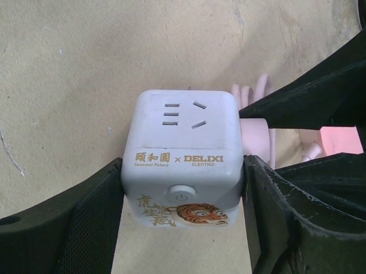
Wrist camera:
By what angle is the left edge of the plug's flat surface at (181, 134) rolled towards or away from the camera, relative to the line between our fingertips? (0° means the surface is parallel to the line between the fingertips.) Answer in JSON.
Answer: {"direction": "none", "degrees": 0}
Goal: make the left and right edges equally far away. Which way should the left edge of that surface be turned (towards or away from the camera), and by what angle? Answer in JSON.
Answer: {"turn": "towards", "degrees": 4}
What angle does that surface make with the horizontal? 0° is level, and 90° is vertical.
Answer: 50°
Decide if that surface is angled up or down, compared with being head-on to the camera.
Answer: up
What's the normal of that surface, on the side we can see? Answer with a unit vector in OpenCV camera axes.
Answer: (-0.05, -0.57, -0.82)
